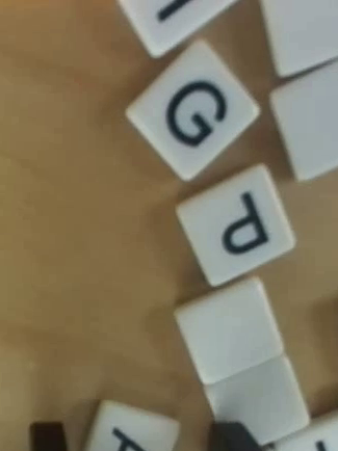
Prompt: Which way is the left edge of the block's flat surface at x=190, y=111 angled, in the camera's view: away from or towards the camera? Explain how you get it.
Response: Normal (right, down, forward): [0.18, 0.17, -0.97]
Result: Towards

